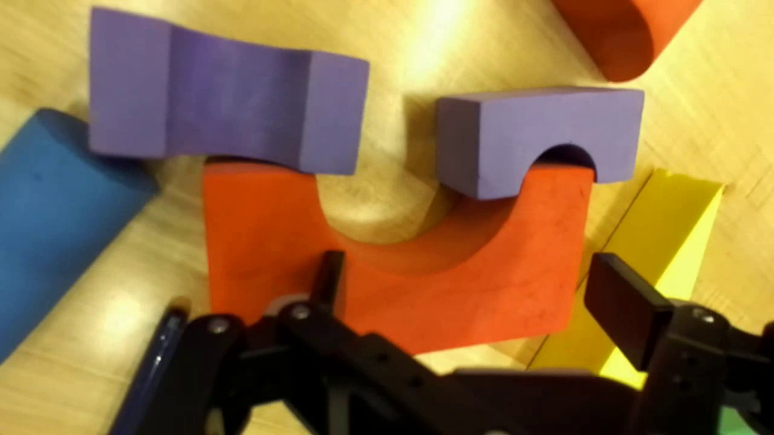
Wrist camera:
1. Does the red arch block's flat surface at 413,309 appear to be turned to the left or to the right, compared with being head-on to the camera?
to the right
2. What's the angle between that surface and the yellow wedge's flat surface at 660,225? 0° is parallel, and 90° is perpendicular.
84 degrees
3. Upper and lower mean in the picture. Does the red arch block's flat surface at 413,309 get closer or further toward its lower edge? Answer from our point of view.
further
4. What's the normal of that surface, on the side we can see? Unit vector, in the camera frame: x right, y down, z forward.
(0.30, 0.27, -0.91)
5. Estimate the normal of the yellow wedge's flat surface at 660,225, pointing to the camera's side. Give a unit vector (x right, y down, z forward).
(-0.81, -0.50, -0.30)
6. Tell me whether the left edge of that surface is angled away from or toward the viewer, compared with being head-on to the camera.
away from the viewer
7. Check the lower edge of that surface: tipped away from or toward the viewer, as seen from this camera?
toward the viewer
